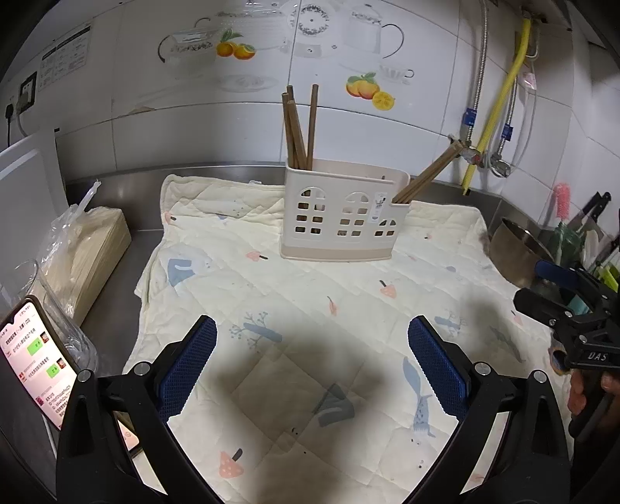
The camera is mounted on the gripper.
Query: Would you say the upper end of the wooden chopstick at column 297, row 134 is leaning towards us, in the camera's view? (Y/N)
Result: Y
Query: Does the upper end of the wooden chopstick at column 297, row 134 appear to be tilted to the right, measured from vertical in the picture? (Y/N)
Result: N
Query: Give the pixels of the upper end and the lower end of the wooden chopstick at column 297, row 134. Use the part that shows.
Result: column 290, row 100 and column 304, row 169
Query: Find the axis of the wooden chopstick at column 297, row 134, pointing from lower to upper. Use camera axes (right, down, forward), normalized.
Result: x=-0.12, y=-0.47, z=-0.87
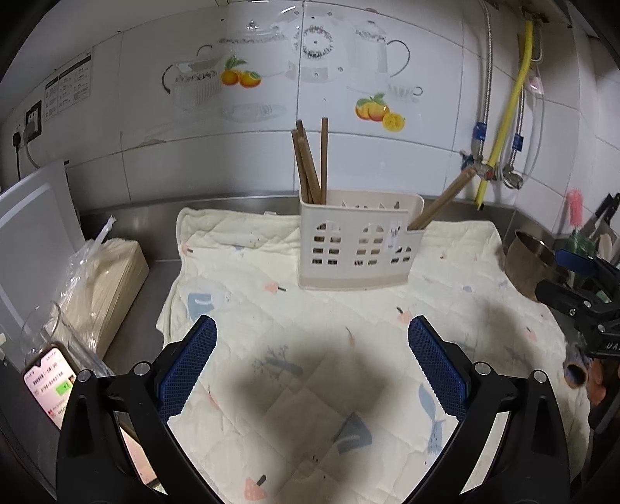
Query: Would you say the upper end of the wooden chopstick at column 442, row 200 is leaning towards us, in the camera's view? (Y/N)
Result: Y
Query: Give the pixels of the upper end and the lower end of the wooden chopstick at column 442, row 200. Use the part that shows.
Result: column 473, row 168 and column 410, row 233
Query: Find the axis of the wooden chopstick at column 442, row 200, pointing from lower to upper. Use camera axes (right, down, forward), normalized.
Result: x=0.28, y=-0.48, z=-0.83
